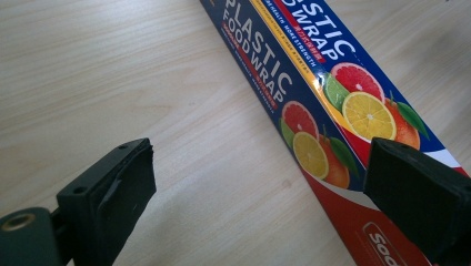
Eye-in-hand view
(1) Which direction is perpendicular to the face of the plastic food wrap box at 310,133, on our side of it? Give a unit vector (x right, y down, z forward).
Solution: [-0.85, 0.31, -0.42]
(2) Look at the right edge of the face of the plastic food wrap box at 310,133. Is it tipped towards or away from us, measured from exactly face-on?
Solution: Towards us.
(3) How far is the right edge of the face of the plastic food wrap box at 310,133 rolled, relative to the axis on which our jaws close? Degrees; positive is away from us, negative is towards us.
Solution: -58
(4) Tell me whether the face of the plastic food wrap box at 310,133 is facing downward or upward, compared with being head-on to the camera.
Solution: Downward.
